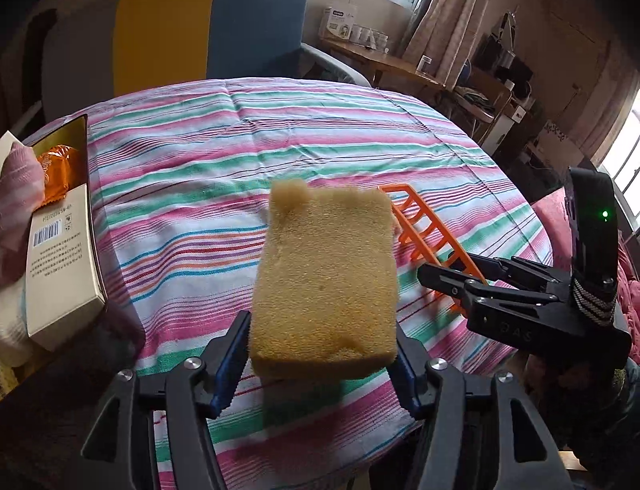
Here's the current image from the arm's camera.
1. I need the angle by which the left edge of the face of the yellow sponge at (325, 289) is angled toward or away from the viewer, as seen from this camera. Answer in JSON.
{"direction": "toward", "degrees": 5}
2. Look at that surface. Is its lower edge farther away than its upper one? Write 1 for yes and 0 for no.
0
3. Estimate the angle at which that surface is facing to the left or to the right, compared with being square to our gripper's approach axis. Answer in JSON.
{"direction": "right", "degrees": 2}
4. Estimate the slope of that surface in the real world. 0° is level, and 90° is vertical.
15°
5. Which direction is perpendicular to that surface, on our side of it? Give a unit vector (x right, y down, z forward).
(0.06, -0.43, -0.90)
